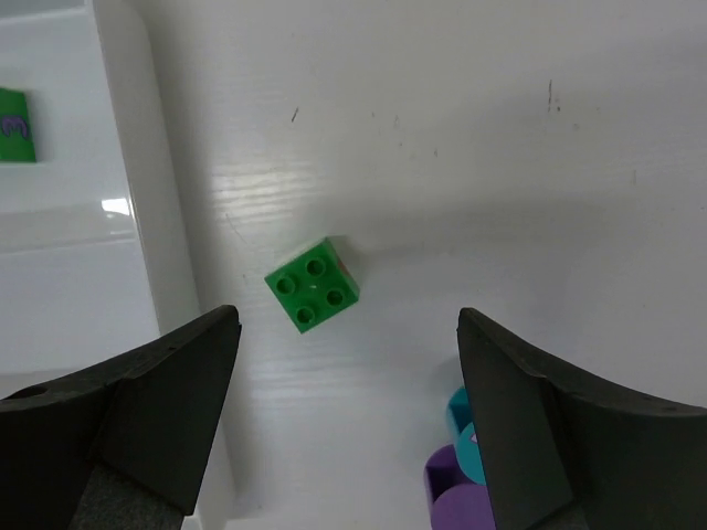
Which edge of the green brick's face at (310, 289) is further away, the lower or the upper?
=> The lower edge
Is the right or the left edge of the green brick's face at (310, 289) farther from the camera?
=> The left edge
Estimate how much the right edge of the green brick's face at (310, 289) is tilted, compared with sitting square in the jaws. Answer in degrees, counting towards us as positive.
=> 2
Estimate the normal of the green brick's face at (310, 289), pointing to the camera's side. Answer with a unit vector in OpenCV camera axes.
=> [-0.07, 0.19, -0.98]
